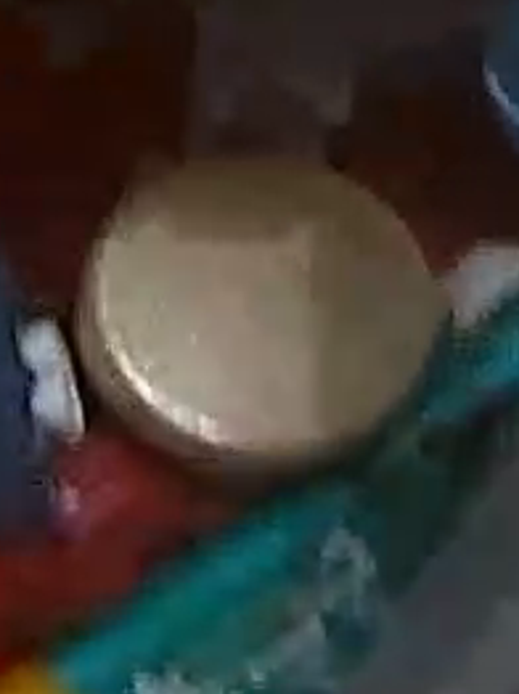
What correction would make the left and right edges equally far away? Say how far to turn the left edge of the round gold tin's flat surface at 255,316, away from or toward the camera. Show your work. Normal (right, down, forward): x=0.25, y=-0.09, z=-0.96
Result: Turn it 15 deg away from the camera.
